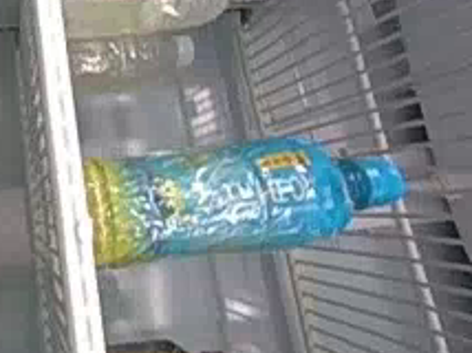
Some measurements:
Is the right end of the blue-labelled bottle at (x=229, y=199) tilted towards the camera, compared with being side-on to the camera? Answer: No
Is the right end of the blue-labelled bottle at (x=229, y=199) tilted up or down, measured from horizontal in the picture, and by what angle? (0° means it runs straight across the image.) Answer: 6 deg up
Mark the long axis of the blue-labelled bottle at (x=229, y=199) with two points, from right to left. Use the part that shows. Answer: (x=404, y=181) and (x=89, y=213)
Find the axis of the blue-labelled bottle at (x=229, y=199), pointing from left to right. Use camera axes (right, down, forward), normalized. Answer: (0.88, -0.13, 0.46)
